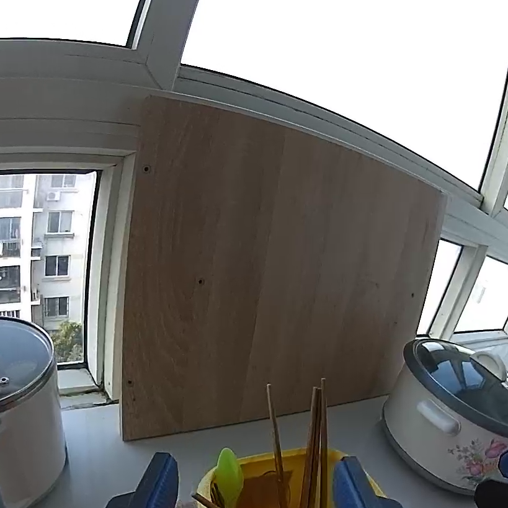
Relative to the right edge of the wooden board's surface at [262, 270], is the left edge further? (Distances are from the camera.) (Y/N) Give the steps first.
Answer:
Normal (right, down, forward): x=0.51, y=0.17, z=-0.84
Result: N
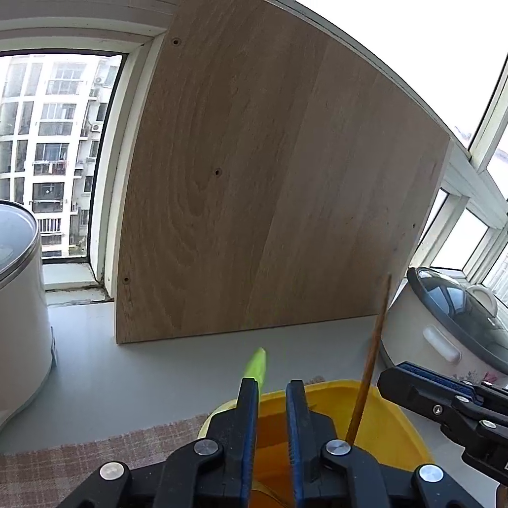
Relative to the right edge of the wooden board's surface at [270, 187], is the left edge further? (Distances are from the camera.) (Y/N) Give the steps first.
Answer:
Normal (right, down, forward): x=0.49, y=0.39, z=-0.78
Result: N
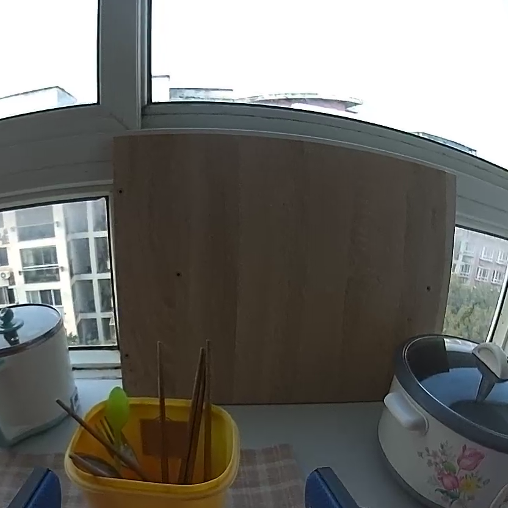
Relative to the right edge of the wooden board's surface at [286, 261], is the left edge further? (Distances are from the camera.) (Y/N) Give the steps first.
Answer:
Normal (right, down, forward): x=0.18, y=0.08, z=-0.98
Result: N
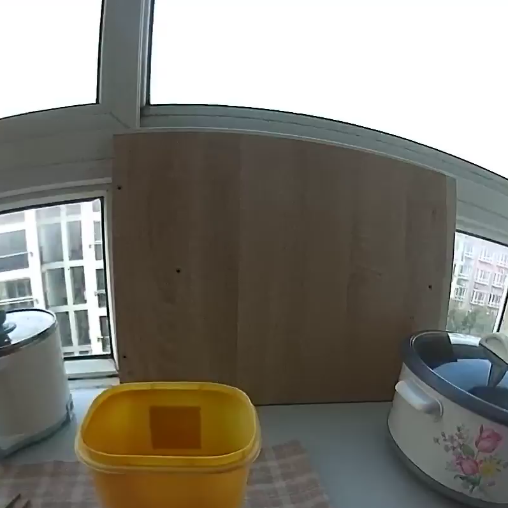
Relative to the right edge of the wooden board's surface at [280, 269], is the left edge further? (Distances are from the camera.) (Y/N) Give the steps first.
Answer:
Normal (right, down, forward): x=0.22, y=0.02, z=-0.98
Result: N
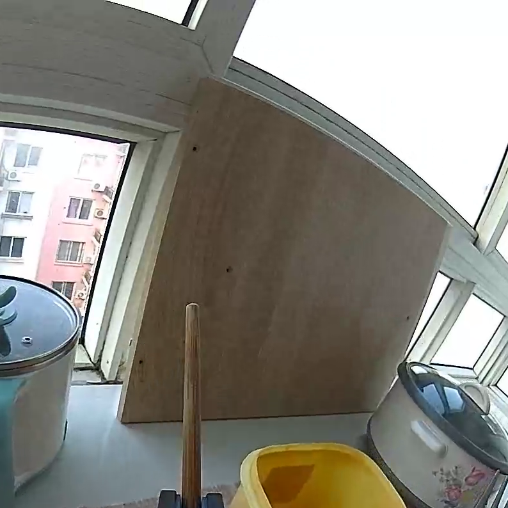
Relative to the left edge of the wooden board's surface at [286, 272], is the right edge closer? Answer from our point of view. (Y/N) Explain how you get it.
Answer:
Normal (right, down, forward): x=0.56, y=0.23, z=-0.80
Result: N
